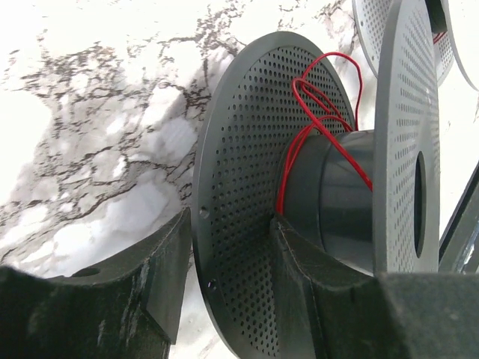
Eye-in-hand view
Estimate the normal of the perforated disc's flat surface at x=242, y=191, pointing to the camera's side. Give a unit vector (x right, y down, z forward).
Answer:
x=0.72, y=-0.02, z=-0.69
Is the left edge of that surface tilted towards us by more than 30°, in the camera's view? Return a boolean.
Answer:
True
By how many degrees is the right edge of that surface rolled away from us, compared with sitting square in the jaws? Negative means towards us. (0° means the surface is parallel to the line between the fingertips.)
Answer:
47
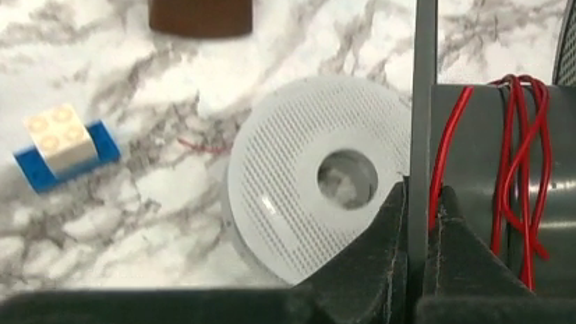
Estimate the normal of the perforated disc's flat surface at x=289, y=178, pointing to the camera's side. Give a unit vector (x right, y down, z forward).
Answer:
x=0.19, y=-0.28, z=-0.94
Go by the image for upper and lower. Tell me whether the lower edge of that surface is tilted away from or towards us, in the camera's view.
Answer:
Towards us
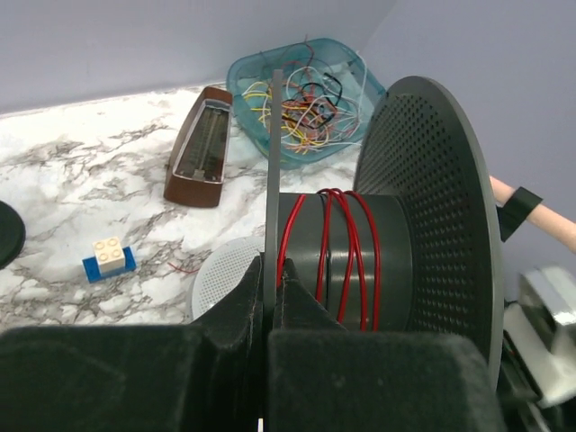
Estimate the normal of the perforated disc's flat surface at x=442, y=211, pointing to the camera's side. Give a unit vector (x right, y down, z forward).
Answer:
x=-0.99, y=-0.04, z=-0.11
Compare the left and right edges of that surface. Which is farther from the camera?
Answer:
The left edge
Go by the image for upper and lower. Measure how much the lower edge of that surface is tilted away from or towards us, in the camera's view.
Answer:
5° towards us
